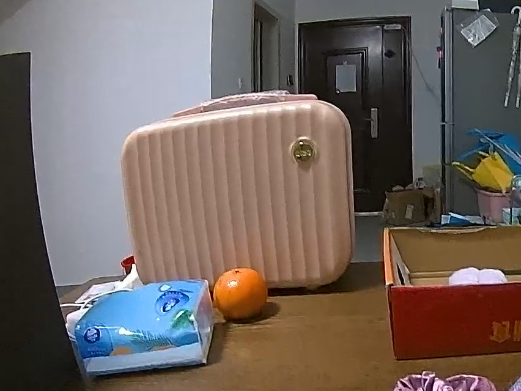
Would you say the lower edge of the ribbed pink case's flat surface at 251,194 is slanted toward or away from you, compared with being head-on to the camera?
away from me

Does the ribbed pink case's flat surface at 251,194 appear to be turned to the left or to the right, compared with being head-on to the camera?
to the left

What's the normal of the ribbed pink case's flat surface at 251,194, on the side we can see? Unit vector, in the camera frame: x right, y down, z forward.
(-0.25, 0.14, -0.96)

